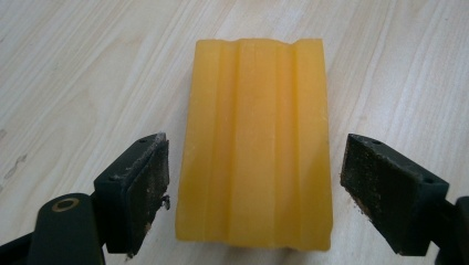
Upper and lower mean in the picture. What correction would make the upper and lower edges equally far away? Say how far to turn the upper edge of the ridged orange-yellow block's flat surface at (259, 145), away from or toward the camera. Turn it toward the camera by 13°.
